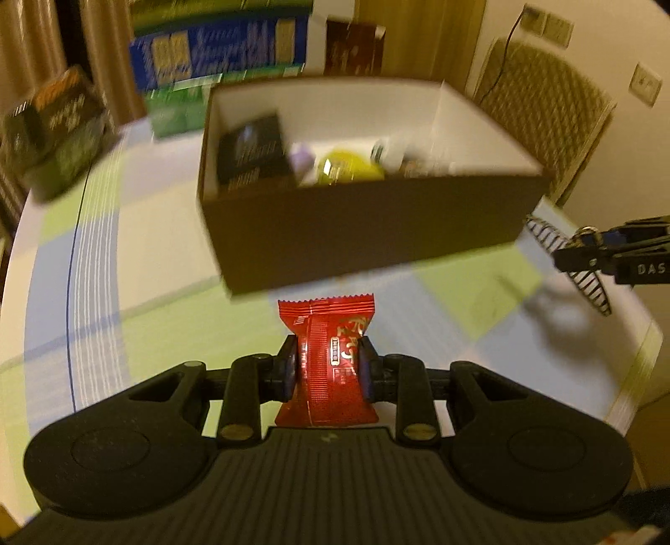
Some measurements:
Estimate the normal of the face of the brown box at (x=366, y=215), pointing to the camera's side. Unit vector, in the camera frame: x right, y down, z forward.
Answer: (0.26, 0.79, -0.56)
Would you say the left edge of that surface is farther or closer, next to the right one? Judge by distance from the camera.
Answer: closer
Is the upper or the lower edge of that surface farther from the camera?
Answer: the lower edge
